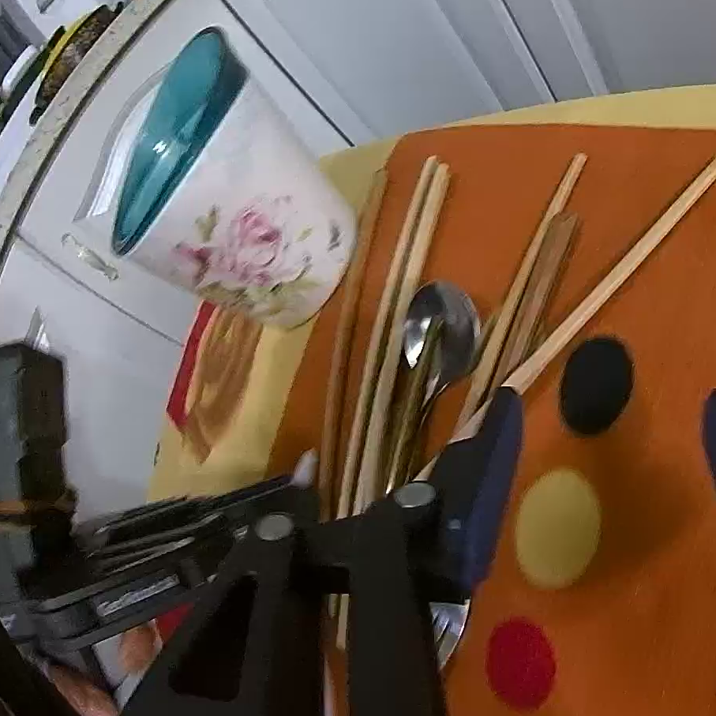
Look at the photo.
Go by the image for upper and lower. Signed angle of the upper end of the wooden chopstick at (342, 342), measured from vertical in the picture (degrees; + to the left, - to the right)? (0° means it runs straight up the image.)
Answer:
-10
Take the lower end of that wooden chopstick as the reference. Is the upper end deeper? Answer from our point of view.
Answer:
yep
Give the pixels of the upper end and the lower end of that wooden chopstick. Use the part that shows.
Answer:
(383, 168) and (324, 519)
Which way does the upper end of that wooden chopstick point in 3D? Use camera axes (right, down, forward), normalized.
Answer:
[0.16, -0.93, 0.34]
